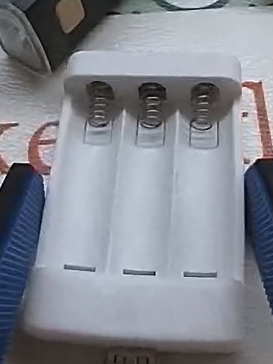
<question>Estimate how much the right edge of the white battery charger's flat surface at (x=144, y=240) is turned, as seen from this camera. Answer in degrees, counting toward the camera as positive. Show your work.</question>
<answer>Normal (right, down, forward): x=-0.05, y=-0.54, z=-0.84
Result: 2</answer>
